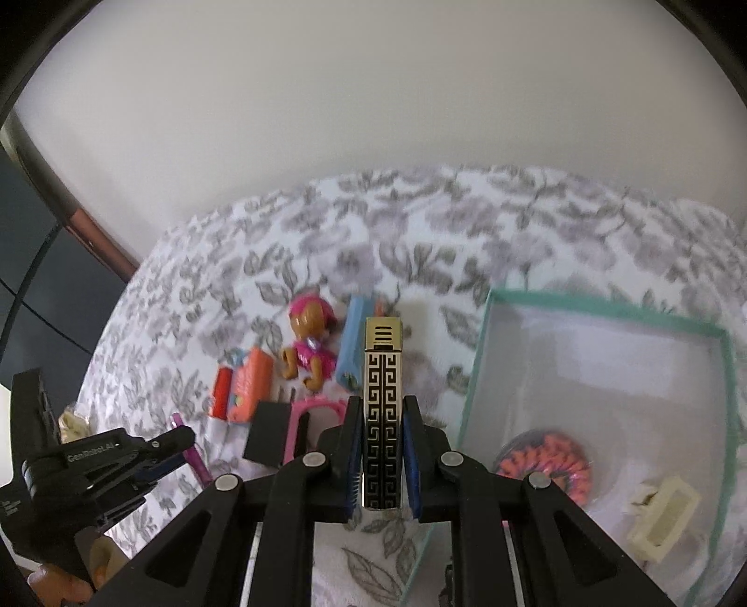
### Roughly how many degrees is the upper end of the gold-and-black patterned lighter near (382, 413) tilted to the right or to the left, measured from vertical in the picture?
to the right by 1°

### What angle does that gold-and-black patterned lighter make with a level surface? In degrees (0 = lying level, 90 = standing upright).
9°

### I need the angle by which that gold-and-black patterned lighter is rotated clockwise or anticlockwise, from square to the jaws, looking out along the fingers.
clockwise by 1°

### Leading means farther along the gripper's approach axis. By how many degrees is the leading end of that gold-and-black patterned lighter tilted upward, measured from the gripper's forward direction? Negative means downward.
54

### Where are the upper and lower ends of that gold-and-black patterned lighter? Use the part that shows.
(384, 316) and (380, 509)

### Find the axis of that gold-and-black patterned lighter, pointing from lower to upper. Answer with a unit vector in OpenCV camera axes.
x=0.03, y=-0.90, z=0.44

